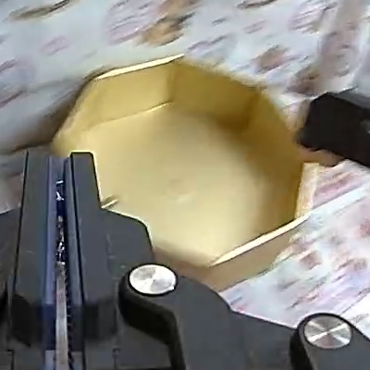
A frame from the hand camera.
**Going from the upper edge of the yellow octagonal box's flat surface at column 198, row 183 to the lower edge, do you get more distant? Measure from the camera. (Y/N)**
N

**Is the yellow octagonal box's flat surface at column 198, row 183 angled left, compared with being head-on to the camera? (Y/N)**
N

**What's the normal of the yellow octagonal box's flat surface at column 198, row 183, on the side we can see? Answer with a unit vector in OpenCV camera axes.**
[0.24, -0.59, -0.77]

